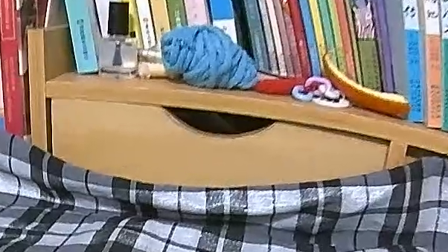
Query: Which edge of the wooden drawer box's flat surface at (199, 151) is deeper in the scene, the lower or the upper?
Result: upper
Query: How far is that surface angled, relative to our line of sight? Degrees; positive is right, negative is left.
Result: -4
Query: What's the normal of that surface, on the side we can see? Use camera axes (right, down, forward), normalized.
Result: [-0.02, -0.25, -0.97]
